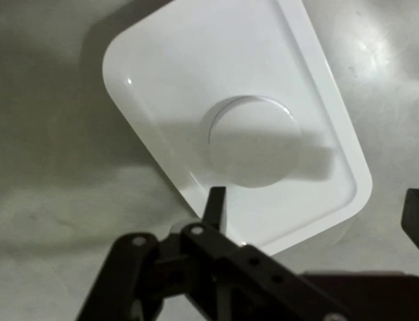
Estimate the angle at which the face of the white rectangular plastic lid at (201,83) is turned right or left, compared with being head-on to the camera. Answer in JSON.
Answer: {"direction": "left", "degrees": 1}
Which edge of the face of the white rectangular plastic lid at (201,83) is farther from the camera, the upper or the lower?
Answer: lower
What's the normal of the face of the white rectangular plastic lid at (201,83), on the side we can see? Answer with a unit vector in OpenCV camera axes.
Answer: x=0.00, y=0.42, z=-0.91
